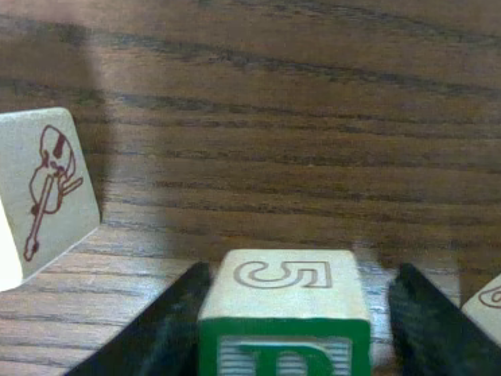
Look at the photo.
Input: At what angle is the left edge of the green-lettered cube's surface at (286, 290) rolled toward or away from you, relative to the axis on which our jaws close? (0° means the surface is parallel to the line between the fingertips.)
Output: 1° away
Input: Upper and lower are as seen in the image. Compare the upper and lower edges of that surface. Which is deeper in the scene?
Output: Upper
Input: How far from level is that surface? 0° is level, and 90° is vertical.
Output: 87°
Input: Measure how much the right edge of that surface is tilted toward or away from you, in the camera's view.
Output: 2° toward
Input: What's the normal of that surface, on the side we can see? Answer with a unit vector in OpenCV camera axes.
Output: (-0.03, -0.96, -0.28)
